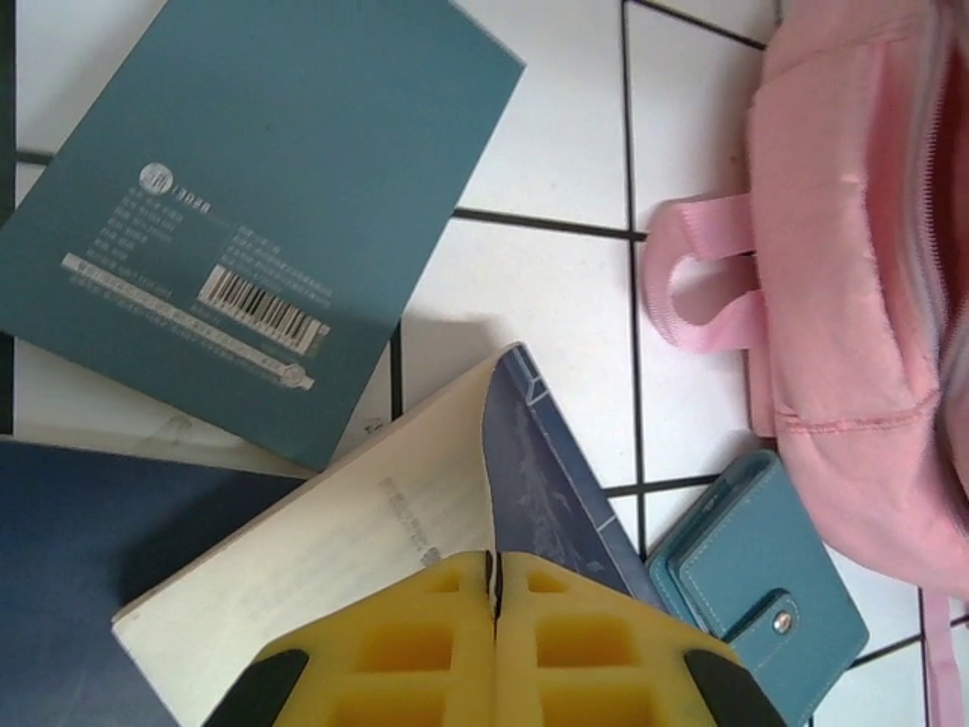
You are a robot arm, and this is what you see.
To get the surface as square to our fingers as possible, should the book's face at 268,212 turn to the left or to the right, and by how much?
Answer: Turn it left by 31°.
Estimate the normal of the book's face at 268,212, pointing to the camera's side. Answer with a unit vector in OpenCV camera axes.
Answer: [0.47, -0.02, -0.88]
